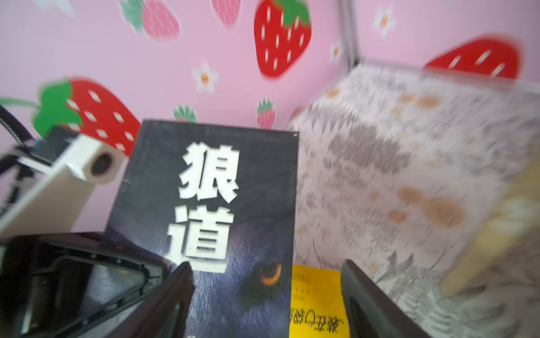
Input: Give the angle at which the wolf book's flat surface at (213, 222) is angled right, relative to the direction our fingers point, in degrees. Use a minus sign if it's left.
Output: 1
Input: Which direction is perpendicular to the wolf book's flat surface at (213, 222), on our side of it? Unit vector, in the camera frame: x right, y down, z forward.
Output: (0.04, -0.27, -0.96)
